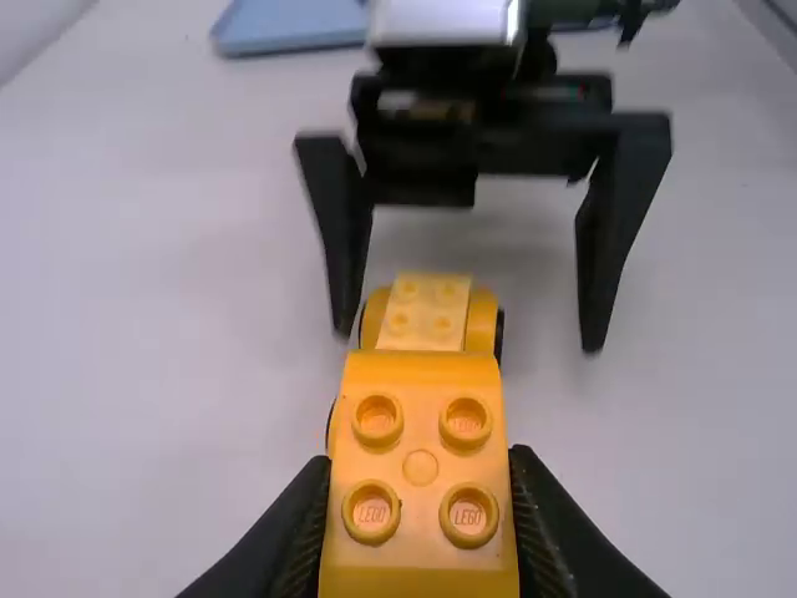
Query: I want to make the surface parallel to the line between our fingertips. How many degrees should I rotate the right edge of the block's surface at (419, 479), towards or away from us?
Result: Turn it away from us by 3 degrees.
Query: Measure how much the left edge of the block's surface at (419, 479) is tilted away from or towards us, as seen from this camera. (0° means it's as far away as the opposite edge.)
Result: Away by 3 degrees.
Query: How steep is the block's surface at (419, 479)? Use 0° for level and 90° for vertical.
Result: 3 degrees.
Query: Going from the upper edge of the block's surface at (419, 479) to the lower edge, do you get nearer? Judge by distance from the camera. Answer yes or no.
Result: Yes.
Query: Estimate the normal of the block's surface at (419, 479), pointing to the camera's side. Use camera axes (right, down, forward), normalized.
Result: [-0.08, -0.60, -0.80]
